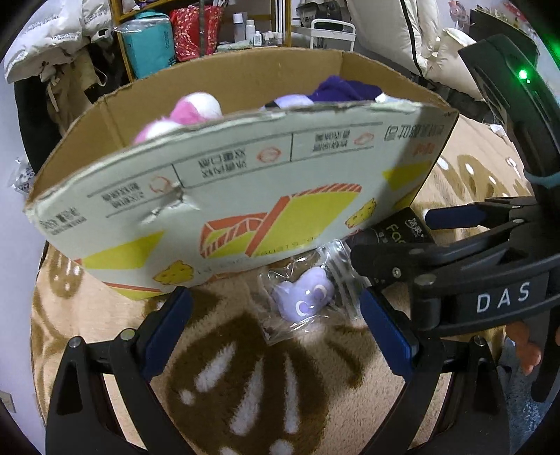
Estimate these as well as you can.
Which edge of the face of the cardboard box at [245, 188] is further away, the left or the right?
the right edge
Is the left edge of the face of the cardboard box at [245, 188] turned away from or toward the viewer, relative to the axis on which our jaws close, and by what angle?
toward the viewer by 20°
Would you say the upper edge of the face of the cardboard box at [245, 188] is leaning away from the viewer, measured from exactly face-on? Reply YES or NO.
NO
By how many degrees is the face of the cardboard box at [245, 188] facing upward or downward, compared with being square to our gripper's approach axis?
downward by 42°
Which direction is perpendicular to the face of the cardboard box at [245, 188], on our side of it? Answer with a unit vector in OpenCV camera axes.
[0.34, 0.79, -0.51]
